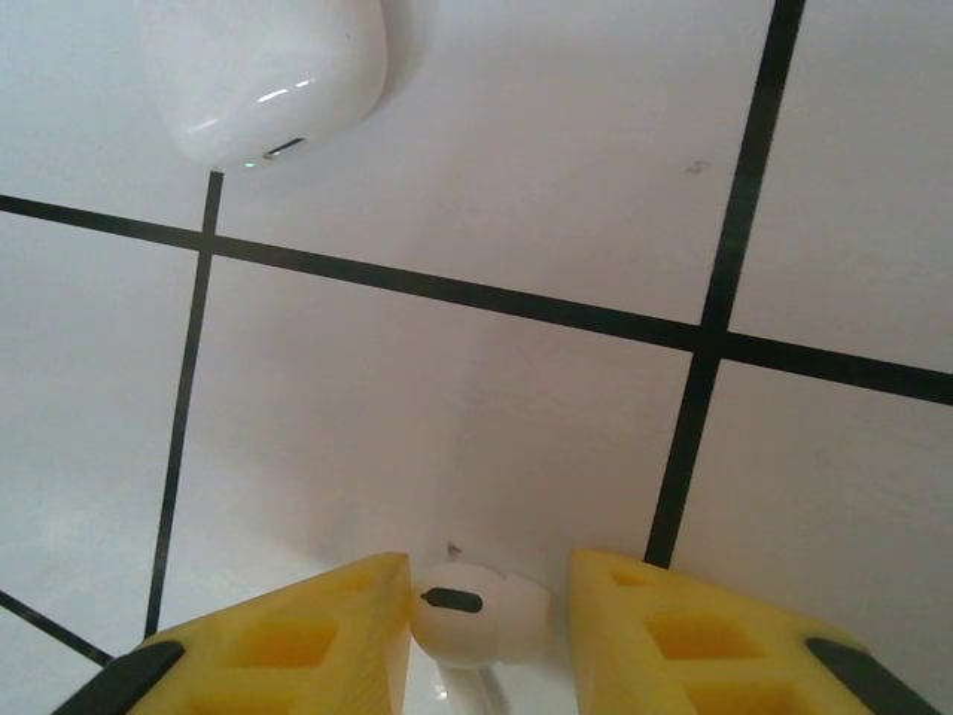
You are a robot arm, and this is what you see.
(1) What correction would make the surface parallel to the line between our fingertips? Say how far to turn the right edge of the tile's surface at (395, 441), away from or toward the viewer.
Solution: turn it 22 degrees away from the viewer
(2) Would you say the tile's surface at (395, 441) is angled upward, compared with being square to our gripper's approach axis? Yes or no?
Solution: yes
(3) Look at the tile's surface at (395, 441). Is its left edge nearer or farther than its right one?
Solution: farther
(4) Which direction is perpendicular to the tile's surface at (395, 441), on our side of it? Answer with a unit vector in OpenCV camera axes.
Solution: x=-0.38, y=0.01, z=-0.93
